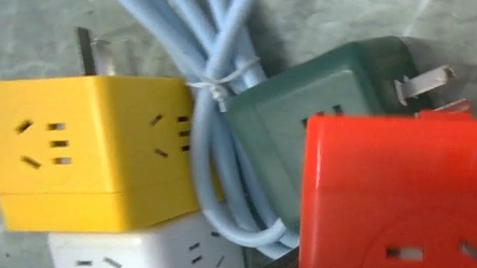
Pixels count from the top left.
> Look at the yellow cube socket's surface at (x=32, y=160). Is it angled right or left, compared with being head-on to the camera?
Left
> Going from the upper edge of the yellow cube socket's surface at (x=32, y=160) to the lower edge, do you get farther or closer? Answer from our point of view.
Farther
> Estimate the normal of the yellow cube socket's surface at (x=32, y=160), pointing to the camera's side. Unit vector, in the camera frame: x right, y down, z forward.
x=-0.58, y=0.11, z=-0.81
